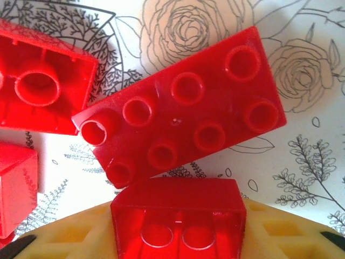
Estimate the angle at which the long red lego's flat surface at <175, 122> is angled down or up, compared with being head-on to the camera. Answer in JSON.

{"direction": "down", "degrees": 18}

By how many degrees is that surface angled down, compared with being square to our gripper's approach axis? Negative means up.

-5

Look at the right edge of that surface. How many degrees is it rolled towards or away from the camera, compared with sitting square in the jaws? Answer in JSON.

{"direction": "towards", "degrees": 5}

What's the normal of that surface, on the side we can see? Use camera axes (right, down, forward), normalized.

(-0.09, 0.34, -0.93)

